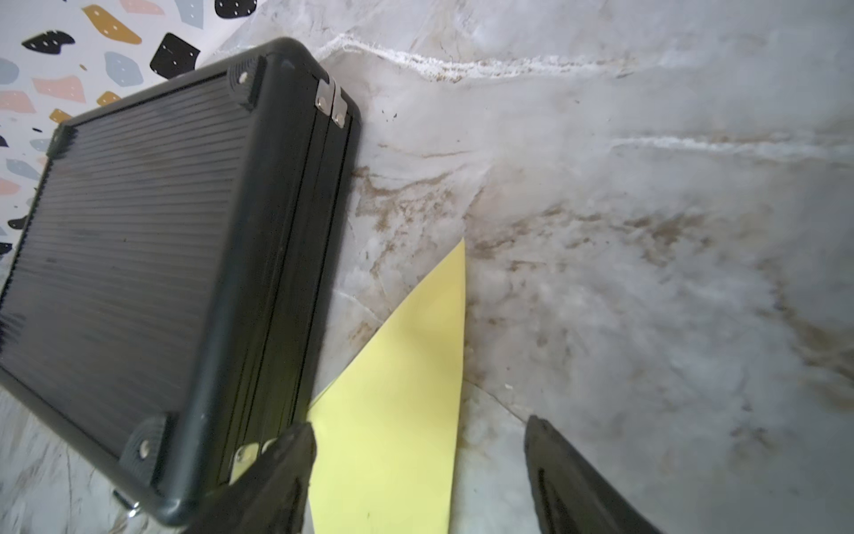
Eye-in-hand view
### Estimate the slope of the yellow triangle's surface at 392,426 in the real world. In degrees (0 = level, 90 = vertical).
1 degree

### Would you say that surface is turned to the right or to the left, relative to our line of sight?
Left

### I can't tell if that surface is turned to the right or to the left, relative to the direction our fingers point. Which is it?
Left

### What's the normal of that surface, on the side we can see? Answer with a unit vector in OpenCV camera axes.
[-0.40, -0.20, -0.89]

